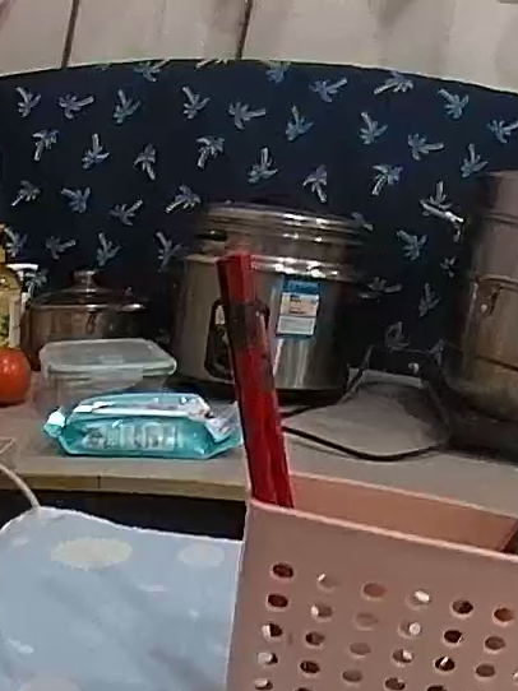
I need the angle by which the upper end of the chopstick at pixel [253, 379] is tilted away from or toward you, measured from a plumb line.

Toward by 1 degree

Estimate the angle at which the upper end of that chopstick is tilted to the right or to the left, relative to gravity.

Left by 16 degrees

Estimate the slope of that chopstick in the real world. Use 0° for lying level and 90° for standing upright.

74 degrees

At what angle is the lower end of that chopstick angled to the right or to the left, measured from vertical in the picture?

Right by 9 degrees

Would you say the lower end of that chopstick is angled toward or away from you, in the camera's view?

Away

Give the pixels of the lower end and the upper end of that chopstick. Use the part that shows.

[273, 509] and [233, 251]

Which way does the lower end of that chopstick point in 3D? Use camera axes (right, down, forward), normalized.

x=0.15, y=0.97, z=0.19

